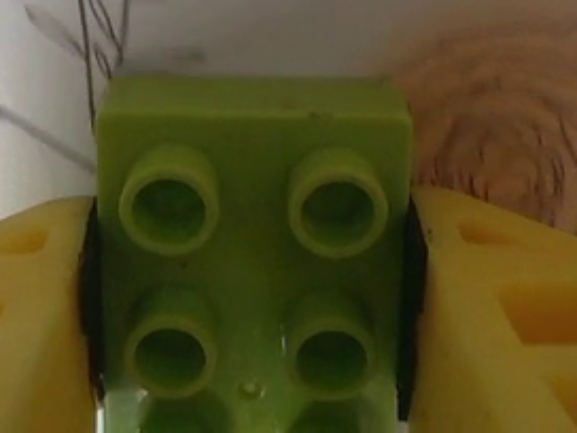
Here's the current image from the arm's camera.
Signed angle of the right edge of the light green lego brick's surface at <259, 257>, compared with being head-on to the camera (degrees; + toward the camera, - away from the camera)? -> -2
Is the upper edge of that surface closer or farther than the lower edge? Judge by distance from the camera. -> closer
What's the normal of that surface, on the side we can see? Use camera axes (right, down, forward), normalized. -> (0.06, 0.47, -0.88)
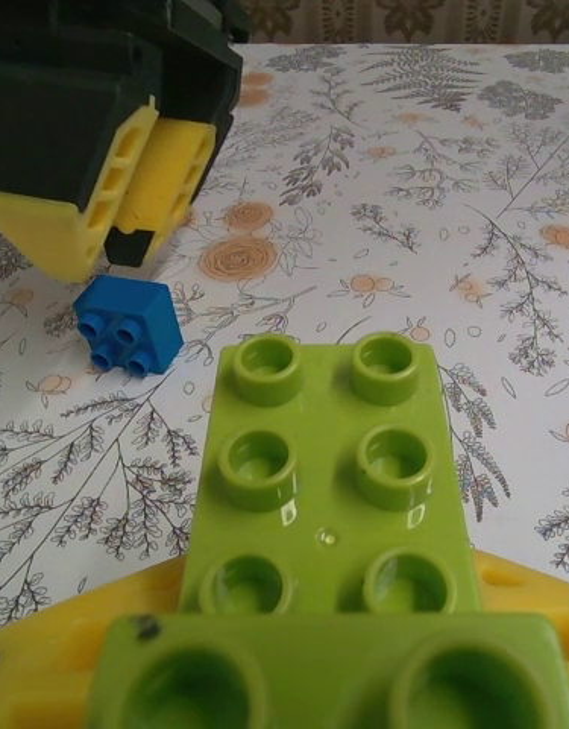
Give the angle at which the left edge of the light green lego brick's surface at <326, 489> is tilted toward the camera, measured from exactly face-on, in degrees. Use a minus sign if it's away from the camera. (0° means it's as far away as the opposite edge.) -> -1
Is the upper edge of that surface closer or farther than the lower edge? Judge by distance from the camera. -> farther
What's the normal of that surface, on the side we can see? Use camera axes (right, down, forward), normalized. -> (-0.06, -0.67, -0.74)
